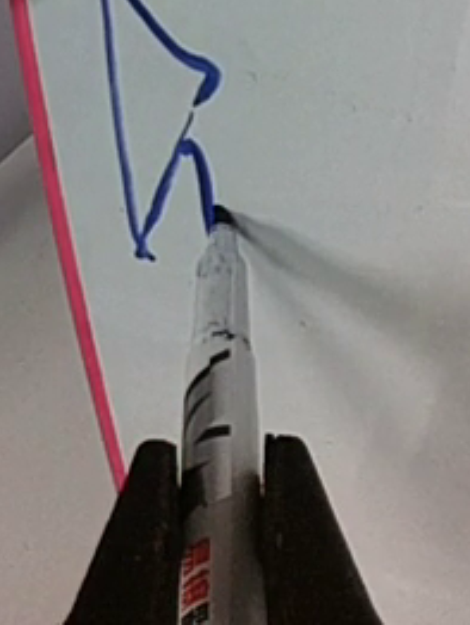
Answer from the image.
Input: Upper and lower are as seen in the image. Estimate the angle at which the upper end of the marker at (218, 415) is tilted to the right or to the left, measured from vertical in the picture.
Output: 0 degrees.
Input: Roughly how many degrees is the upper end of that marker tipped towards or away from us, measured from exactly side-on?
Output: 54 degrees away from us.
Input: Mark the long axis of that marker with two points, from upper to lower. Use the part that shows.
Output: (220, 206) and (217, 624)
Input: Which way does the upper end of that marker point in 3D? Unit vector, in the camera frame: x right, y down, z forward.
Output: [-0.01, -0.55, 0.83]
